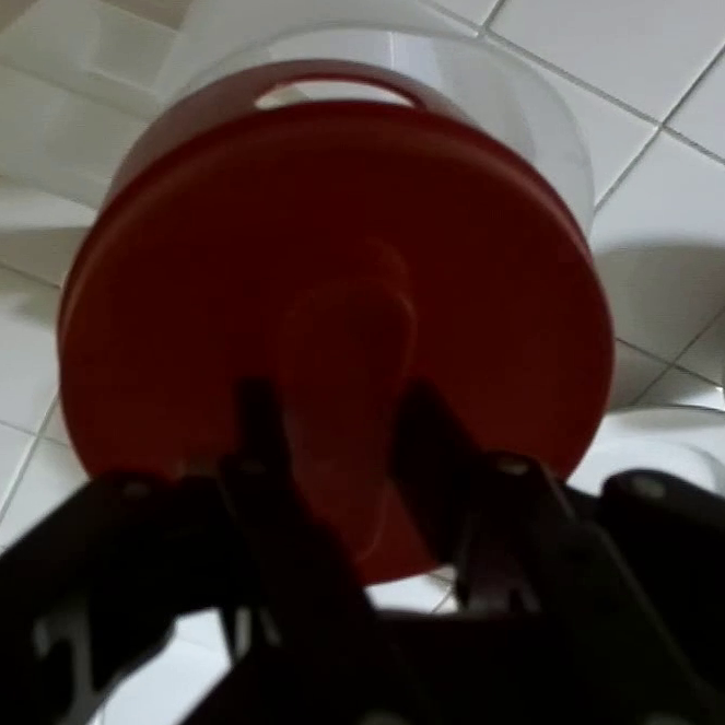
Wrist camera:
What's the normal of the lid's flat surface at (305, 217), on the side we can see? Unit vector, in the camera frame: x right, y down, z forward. x=0.13, y=0.53, z=-0.84
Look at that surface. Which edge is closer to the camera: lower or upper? upper
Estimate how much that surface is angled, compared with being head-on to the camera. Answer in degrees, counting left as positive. -5
